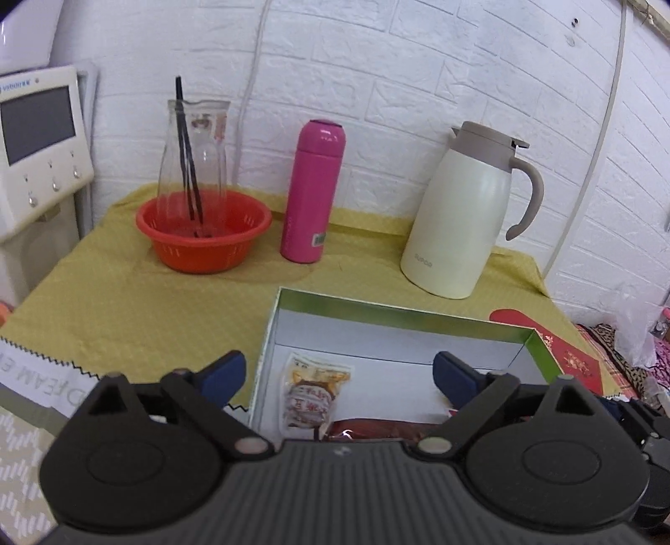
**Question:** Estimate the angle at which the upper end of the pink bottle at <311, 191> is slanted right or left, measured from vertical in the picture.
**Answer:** Right by 11 degrees

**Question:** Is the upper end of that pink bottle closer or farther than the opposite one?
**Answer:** Closer

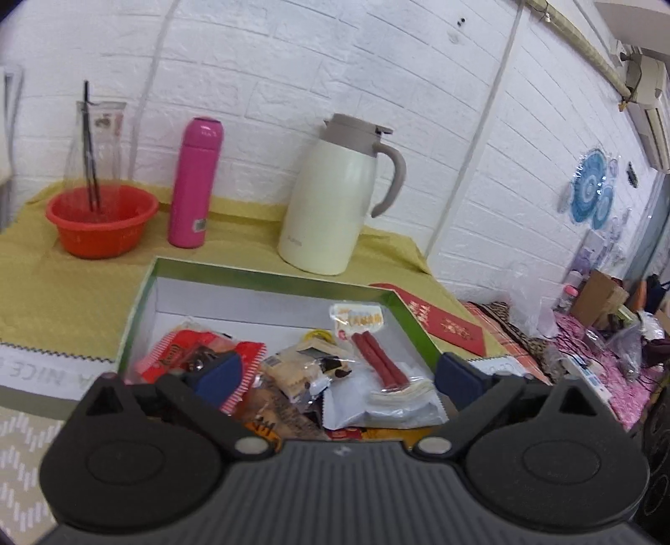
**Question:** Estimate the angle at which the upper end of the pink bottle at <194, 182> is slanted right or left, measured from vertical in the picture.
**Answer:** Right by 11 degrees

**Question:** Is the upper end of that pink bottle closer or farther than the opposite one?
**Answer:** Closer

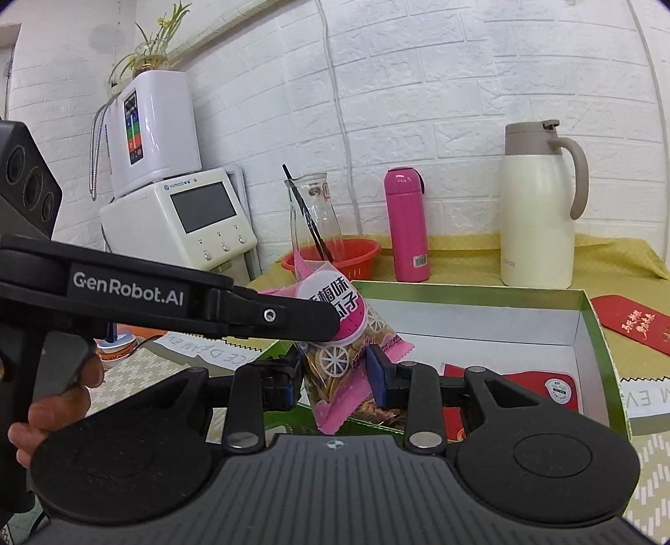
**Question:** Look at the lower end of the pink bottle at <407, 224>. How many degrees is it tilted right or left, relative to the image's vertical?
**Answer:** Right by 7 degrees

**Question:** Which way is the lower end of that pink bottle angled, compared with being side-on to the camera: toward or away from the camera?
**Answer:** Away from the camera

